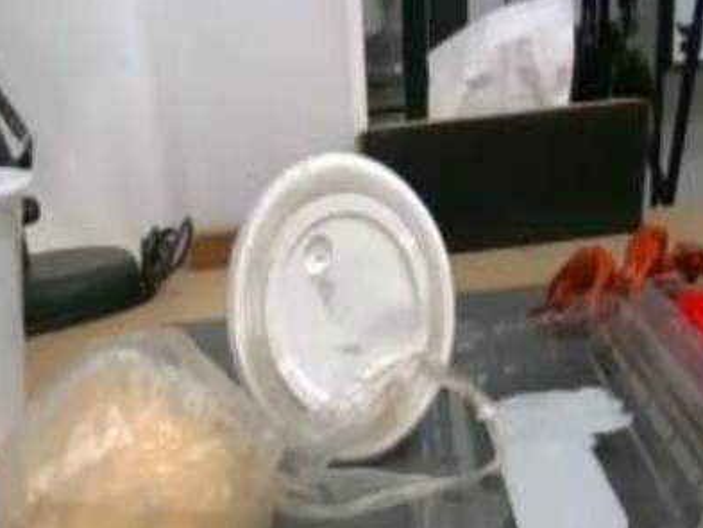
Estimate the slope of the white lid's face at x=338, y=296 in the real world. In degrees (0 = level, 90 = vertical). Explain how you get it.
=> Normal (right, down, forward): (0.18, -0.17, -0.97)
Up: (-0.10, -0.97, -0.20)
Result: 70°
